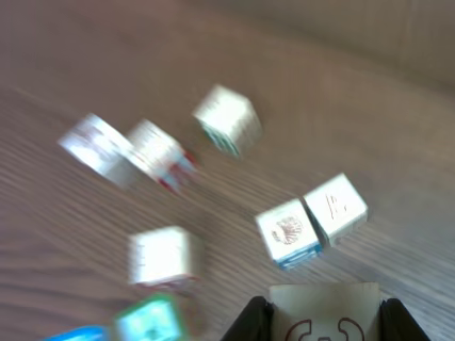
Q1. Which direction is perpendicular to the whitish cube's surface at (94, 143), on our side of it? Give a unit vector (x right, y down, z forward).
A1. x=-0.34, y=-0.38, z=-0.86

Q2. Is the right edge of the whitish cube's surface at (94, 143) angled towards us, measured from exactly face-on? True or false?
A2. true

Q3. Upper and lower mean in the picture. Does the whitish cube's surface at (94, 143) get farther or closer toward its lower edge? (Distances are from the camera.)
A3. closer

